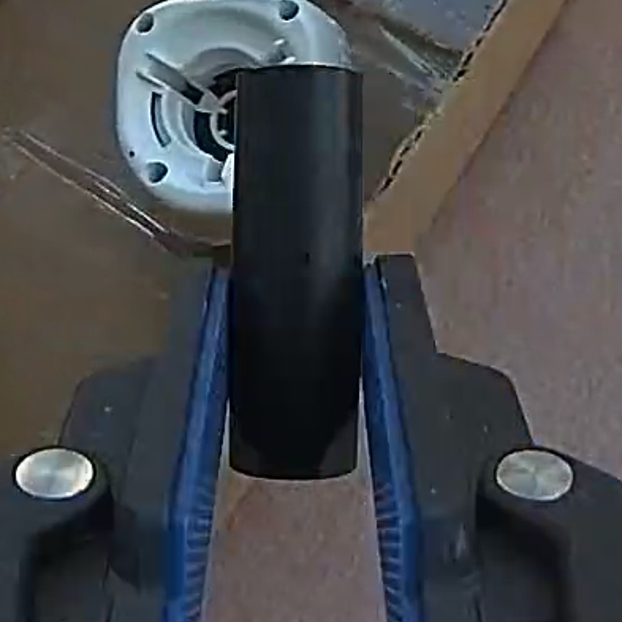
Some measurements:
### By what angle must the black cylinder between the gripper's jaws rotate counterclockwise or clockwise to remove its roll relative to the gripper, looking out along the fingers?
turn it 2° counterclockwise

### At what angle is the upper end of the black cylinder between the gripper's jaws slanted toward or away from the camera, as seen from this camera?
6° toward

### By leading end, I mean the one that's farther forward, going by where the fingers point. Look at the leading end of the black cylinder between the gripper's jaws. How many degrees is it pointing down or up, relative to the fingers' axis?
67° up

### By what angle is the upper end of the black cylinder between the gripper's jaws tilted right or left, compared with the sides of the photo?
2° right

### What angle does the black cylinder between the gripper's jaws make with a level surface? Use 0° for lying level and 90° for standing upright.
21°

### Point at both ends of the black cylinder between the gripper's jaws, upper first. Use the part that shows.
(310, 65) and (293, 478)

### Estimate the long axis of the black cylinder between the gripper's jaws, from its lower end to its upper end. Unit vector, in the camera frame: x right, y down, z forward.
[0.04, -0.99, -0.14]

